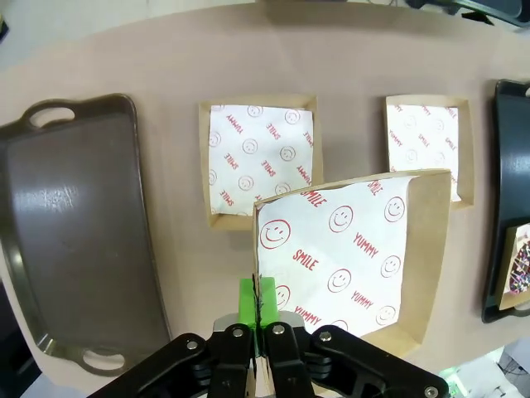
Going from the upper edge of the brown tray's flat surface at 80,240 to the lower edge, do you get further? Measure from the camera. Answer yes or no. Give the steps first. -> Normal (right, down, forward): (0.00, 0.17, -0.99)
Result: Yes
